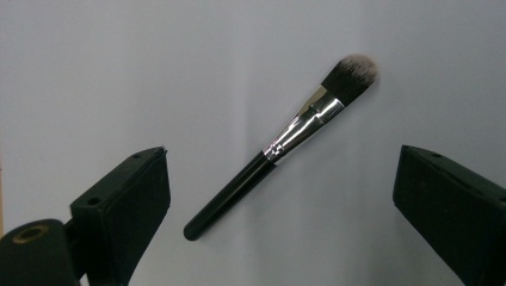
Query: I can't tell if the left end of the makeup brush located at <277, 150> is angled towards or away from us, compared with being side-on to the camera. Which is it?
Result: Away from us.
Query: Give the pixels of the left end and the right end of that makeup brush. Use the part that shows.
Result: <185, 236> and <372, 60>
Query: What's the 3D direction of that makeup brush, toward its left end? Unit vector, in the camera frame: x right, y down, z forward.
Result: [-0.68, 0.67, 0.28]
